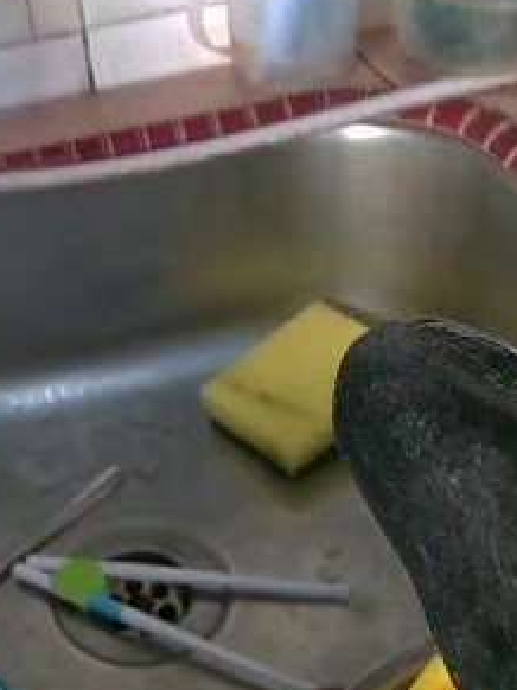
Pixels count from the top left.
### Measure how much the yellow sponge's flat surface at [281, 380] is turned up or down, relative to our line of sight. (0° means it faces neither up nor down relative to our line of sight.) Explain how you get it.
Normal (right, down, forward): x=-0.06, y=-0.64, z=-0.77
Result: 38 degrees up

